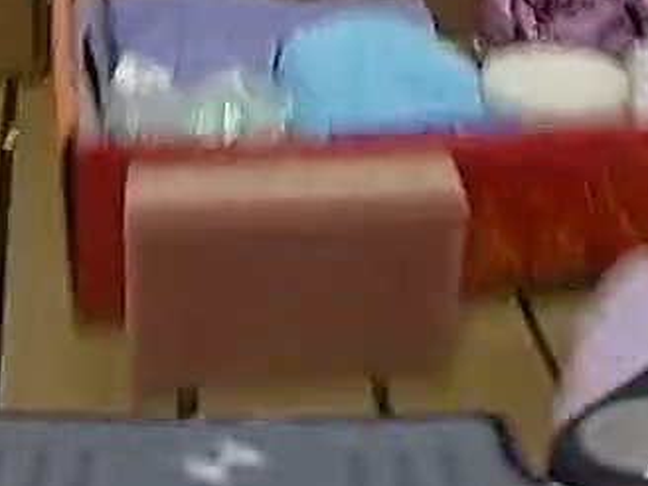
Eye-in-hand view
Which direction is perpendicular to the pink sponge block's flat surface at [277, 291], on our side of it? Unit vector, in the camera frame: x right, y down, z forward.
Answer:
(0.23, 0.47, -0.85)
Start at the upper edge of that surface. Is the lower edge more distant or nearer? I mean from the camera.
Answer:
more distant
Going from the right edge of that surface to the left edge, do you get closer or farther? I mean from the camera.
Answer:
closer
